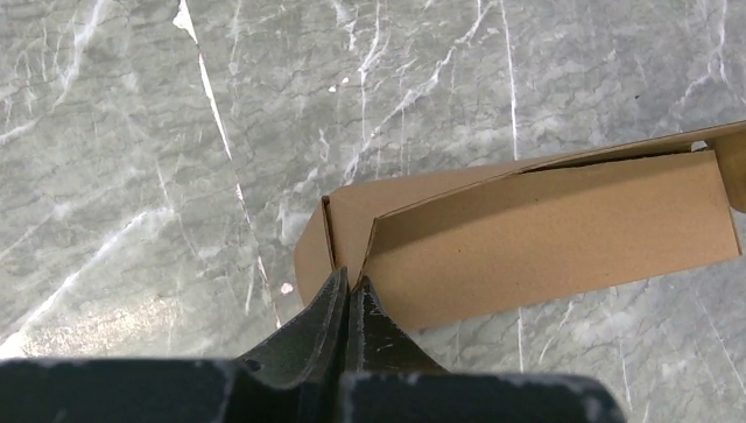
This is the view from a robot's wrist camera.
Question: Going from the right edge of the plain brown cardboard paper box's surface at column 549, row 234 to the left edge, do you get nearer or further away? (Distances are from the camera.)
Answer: nearer

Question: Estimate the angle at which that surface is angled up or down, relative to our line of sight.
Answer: 0°

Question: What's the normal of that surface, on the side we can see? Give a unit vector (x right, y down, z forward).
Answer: (0.20, -0.05, -0.98)

